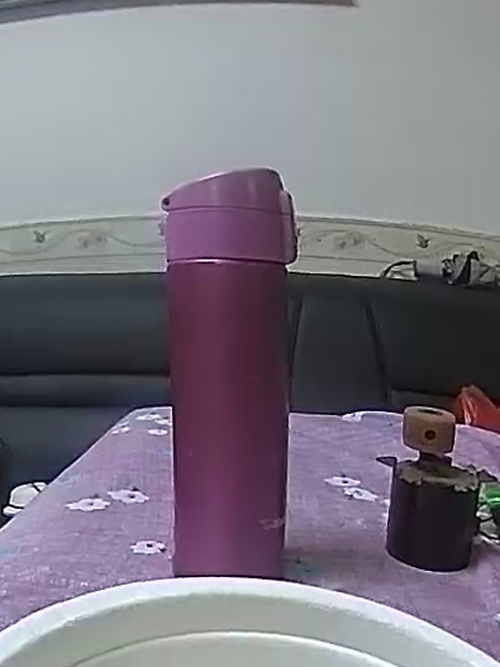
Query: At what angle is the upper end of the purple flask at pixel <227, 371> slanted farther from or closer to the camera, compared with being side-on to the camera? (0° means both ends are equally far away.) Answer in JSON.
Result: {"direction": "closer", "degrees": 4}
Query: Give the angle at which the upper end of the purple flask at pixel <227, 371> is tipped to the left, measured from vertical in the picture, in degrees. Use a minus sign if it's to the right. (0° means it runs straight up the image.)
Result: 0
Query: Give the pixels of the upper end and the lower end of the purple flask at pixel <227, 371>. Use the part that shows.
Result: <221, 166> and <223, 579>
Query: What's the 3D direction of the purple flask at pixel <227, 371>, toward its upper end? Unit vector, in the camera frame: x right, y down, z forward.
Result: [0.02, -1.00, -0.01]
